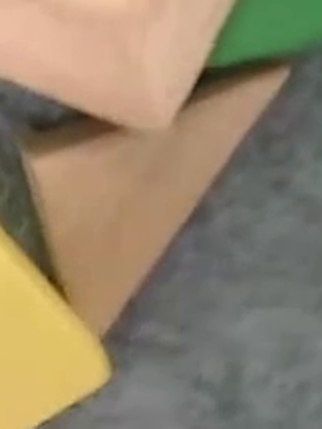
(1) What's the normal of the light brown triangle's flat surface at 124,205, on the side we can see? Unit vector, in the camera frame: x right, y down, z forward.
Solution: (0.41, 0.33, -0.85)
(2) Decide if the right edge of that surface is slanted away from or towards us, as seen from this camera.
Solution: away
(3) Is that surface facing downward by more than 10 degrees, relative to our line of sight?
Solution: yes
